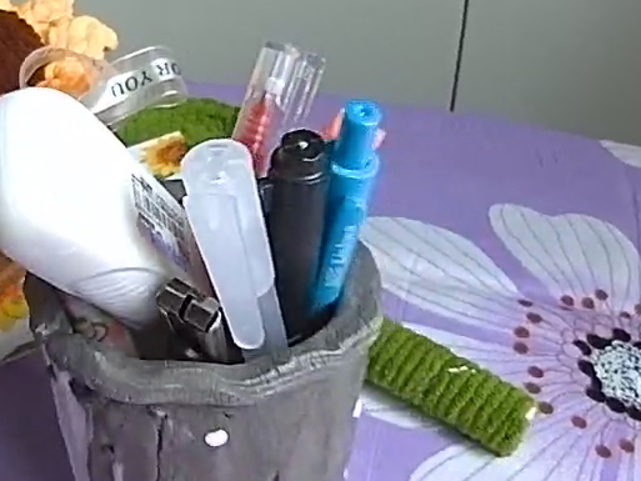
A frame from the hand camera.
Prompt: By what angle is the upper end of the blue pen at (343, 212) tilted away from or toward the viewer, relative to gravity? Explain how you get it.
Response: Ends: upper (364, 100); lower (322, 324)
Axis, lower to upper (right, down, forward): x=0.14, y=-0.80, z=-0.58
Up: x=0.07, y=-0.83, z=-0.56
Result: toward by 2°

